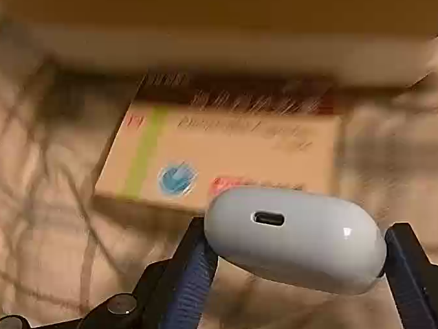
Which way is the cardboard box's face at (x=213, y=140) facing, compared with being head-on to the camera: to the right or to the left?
left
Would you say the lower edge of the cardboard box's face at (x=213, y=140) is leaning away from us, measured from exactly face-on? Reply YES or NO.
NO
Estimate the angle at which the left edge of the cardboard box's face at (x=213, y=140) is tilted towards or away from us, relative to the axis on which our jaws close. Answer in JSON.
{"direction": "away", "degrees": 5}
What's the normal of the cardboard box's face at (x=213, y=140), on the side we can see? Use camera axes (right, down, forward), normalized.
(-0.26, -0.46, -0.85)
